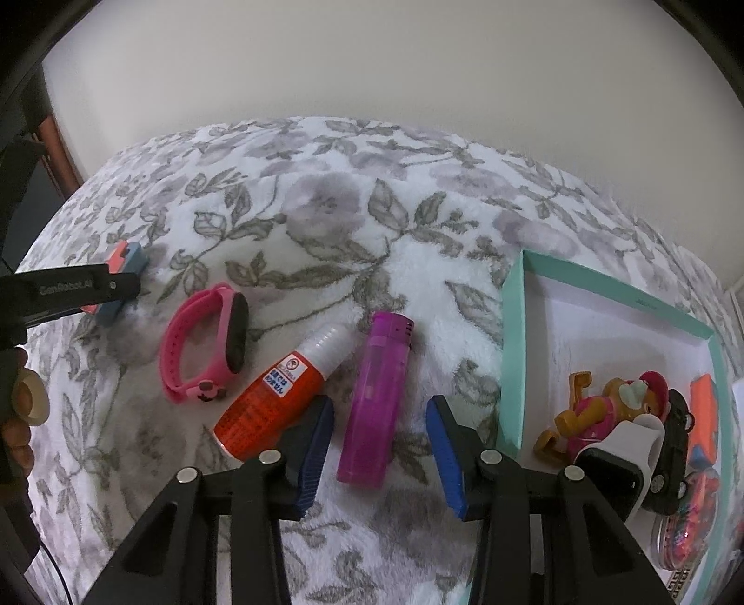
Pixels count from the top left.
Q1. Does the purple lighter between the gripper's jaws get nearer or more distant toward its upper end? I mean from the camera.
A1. more distant

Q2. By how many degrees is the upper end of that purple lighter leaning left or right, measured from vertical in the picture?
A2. 12° right

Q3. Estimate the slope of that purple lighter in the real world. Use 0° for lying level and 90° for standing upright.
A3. 2°

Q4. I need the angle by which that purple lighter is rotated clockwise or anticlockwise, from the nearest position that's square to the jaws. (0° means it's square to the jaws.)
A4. 15° clockwise

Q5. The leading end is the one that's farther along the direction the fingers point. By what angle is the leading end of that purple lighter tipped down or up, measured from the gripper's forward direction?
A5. 48° up

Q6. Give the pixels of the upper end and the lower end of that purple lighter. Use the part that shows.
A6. (394, 313) and (358, 485)

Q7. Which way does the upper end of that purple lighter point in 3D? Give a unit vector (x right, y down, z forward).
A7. (0.20, -0.83, 0.52)

